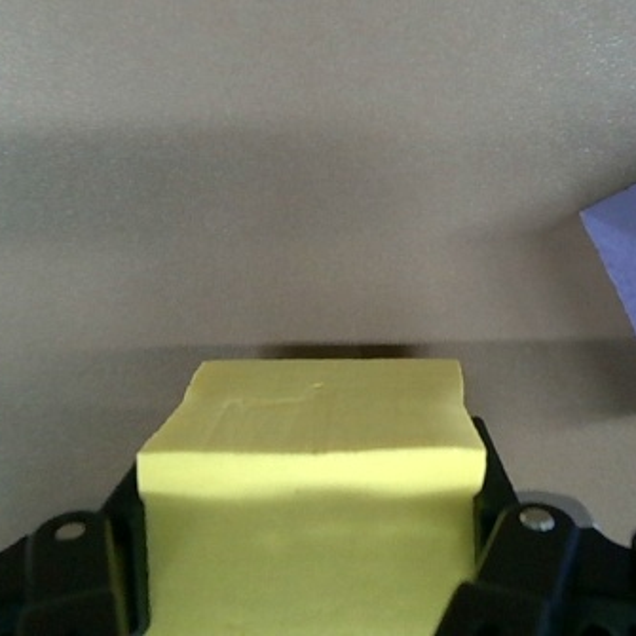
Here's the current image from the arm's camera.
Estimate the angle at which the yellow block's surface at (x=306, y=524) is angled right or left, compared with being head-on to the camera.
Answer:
5 deg left
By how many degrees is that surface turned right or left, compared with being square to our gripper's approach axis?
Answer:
0 deg
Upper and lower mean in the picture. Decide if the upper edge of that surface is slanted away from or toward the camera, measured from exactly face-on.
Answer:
toward the camera
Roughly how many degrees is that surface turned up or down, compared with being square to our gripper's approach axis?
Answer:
7 deg up
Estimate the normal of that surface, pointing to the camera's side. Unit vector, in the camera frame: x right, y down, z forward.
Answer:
[-0.07, 0.18, -0.98]
